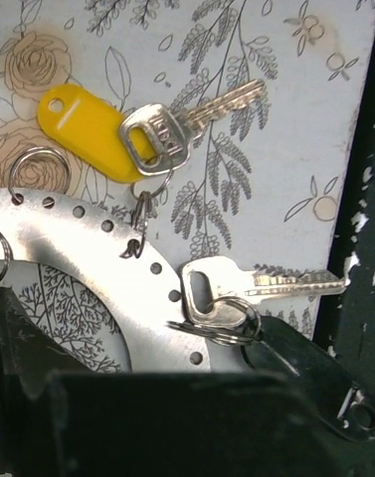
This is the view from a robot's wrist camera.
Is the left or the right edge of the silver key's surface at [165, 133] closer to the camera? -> The left edge
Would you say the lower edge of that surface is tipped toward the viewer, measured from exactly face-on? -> Yes
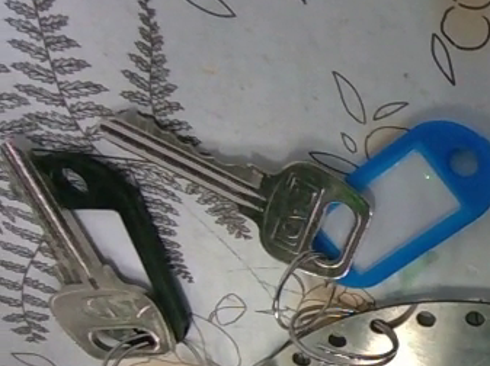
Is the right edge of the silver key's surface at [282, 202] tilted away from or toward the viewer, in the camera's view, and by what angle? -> Toward the viewer by 29°
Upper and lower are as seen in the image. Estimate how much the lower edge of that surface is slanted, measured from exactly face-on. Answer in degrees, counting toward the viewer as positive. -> -24
